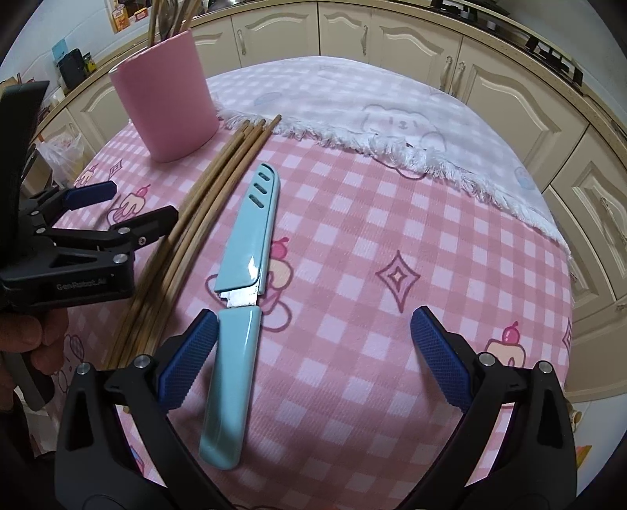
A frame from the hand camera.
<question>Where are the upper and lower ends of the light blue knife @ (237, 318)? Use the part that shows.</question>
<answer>(269, 164) and (226, 470)</answer>
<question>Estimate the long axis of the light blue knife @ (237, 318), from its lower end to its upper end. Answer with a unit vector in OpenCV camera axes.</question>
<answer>[0.05, -0.89, 0.45]</answer>
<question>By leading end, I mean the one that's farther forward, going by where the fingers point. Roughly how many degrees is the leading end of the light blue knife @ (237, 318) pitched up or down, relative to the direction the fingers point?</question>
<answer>45° up</answer>
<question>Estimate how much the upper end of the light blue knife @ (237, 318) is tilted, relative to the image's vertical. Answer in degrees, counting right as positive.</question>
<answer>8</answer>
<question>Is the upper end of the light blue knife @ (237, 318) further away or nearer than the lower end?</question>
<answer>further away</answer>
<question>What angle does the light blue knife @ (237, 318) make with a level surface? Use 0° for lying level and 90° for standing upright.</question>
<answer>2°</answer>
